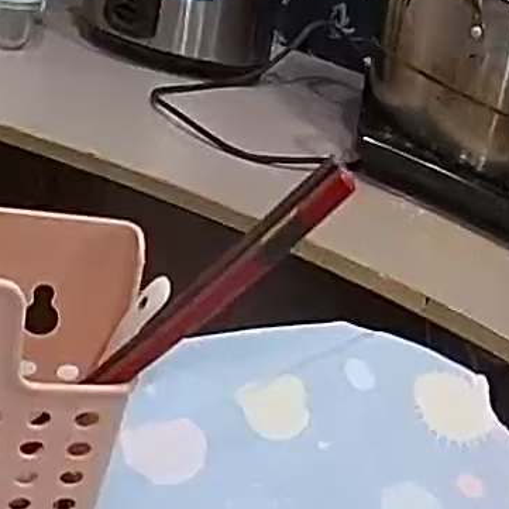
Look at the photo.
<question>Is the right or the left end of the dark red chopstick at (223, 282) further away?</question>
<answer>the left end</answer>
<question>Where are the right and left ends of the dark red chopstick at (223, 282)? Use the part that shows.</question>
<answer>(347, 168) and (92, 392)</answer>
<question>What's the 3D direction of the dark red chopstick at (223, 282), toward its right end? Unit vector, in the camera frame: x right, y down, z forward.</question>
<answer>[0.71, -0.59, -0.40]</answer>
